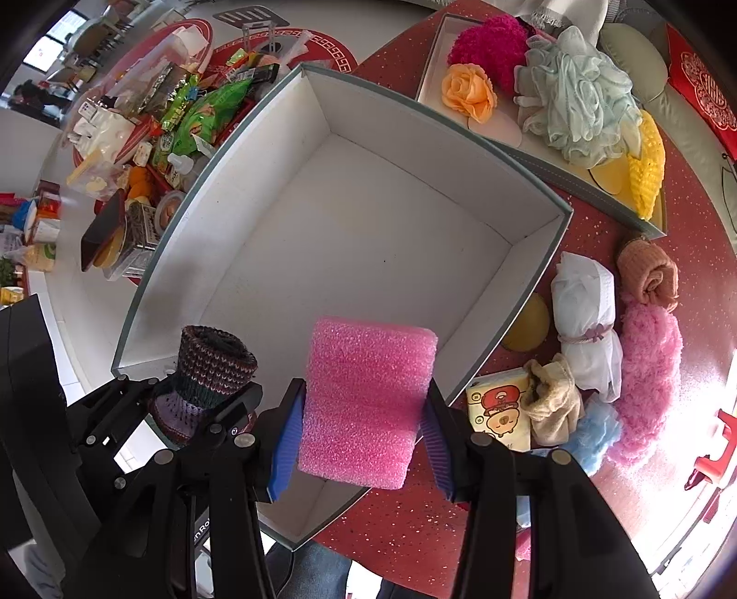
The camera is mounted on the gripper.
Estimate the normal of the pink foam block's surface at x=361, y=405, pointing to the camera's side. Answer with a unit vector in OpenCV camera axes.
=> (-0.08, -0.05, -1.00)
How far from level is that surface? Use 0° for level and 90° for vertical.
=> 2 degrees
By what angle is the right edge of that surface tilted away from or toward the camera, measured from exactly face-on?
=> Toward by 6 degrees
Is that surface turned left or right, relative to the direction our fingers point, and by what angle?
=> Left by 7 degrees
